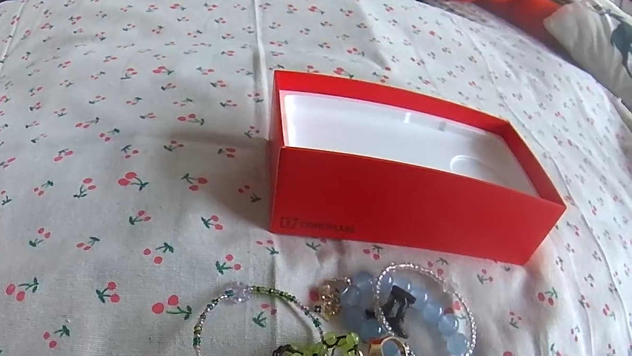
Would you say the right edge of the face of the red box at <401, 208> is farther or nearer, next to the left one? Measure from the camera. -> Farther.
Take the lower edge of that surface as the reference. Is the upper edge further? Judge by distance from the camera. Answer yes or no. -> No.
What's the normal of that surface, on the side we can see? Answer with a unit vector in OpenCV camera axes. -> x=0.08, y=0.61, z=-0.79
